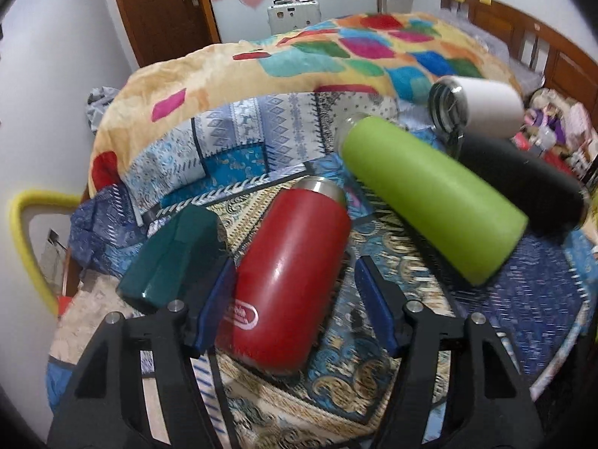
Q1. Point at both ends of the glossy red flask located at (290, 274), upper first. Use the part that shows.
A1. (324, 178) and (255, 367)

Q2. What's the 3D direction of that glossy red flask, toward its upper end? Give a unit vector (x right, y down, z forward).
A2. (0.30, -0.81, 0.50)

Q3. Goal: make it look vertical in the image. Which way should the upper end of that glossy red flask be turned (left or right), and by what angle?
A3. Turn it left by 20 deg

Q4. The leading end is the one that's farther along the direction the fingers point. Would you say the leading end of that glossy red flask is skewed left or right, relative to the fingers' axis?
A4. Right

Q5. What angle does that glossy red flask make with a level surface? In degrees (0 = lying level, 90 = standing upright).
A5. 1 deg

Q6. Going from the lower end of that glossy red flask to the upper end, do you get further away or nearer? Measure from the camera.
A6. Further away

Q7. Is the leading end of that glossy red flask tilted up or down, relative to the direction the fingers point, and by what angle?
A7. Up by 38 deg

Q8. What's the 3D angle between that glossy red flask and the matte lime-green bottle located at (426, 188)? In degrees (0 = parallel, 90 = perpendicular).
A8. 49 deg

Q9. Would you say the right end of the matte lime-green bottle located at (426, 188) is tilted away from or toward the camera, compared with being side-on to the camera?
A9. Toward

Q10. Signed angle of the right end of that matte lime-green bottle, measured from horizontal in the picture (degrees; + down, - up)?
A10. 40

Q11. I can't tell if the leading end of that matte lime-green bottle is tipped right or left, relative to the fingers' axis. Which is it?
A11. Left

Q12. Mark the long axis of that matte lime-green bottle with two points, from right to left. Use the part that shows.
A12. (503, 262) and (339, 124)

